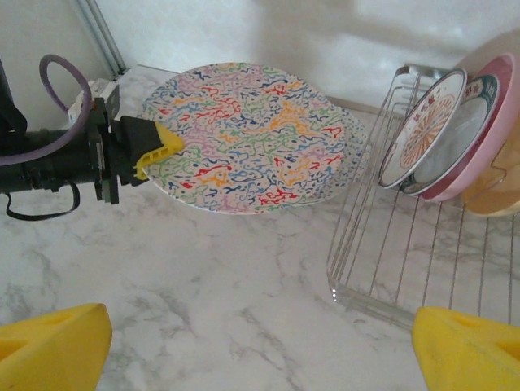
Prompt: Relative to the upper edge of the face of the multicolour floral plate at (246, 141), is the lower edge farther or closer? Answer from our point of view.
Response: closer

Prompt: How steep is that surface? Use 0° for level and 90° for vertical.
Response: 9°

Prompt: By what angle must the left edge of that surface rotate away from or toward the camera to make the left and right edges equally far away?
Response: turn it away from the camera by 1°

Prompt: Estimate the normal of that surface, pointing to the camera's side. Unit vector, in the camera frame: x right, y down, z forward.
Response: (0.05, -0.57, -0.82)

